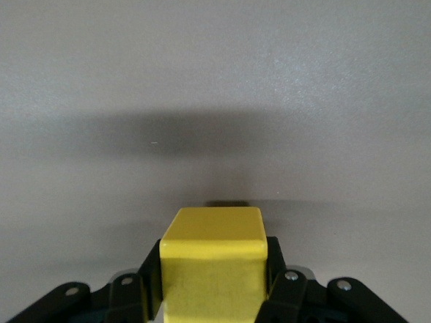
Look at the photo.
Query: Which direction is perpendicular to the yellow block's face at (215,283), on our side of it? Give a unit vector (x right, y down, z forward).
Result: [-0.08, 0.20, -0.98]
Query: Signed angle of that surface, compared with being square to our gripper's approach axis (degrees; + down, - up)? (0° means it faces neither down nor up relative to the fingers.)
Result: 2
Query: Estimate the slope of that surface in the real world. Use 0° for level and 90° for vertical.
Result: 1 degree.
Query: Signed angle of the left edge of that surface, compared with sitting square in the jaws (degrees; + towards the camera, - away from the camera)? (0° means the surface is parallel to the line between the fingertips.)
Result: -1
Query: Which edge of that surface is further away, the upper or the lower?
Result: Lower.
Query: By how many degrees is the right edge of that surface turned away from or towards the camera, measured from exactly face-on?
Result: Towards by 5 degrees.
